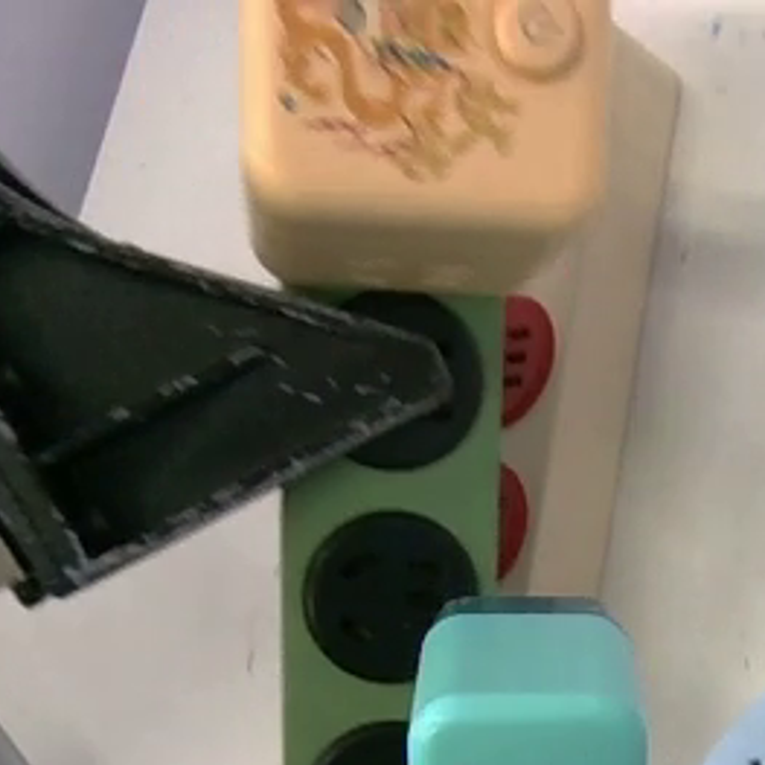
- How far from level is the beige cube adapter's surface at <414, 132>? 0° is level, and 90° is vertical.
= 58 degrees
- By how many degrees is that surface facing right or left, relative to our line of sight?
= 4 degrees right
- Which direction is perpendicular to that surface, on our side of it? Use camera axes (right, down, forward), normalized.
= [0.04, 0.10, -0.99]
